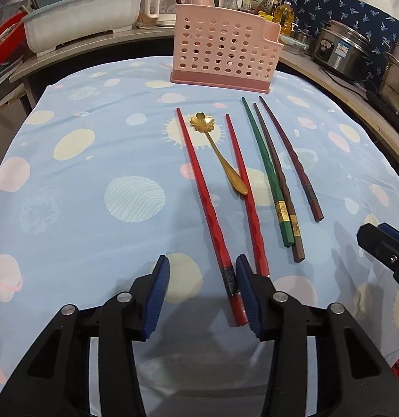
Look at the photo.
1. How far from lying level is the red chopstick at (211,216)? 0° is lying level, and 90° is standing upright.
0 degrees.
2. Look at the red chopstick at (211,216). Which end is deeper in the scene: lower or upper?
Upper.
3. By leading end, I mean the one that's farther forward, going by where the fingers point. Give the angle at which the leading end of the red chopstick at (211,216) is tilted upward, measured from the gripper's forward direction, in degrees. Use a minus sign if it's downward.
43
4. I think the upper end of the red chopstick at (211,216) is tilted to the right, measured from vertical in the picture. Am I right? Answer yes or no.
No.
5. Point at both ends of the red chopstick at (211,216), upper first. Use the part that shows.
(177,107) and (242,325)
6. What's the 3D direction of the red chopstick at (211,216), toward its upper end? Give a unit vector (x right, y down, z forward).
(-0.23, -0.83, 0.50)
